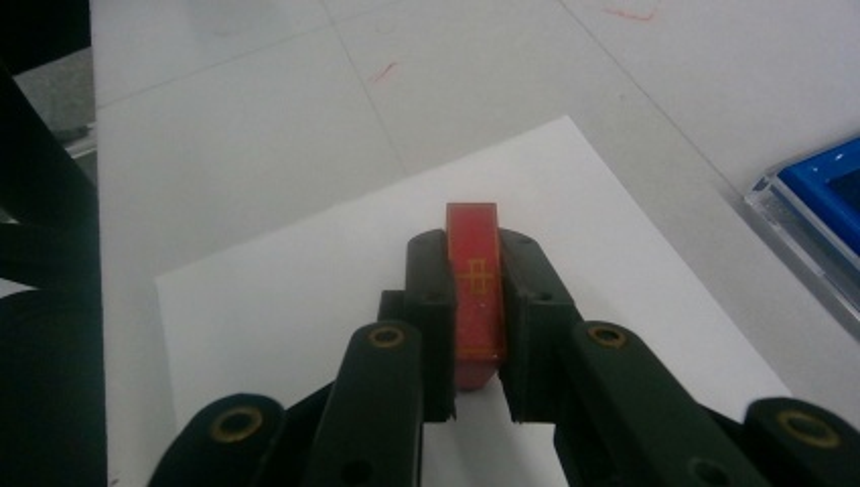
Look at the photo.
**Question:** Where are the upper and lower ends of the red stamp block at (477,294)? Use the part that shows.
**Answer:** (472,202) and (482,390)

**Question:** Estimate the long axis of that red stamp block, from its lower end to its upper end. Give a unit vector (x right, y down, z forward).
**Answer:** x=0.00, y=-0.88, z=0.47

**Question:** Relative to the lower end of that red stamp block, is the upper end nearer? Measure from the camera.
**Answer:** Nope

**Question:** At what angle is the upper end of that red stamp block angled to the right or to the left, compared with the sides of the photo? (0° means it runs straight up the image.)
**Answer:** 3° left

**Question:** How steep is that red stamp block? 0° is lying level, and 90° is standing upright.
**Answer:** 1°

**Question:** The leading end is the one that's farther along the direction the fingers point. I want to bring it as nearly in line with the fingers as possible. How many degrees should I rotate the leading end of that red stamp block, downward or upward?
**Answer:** Turn it 44° down

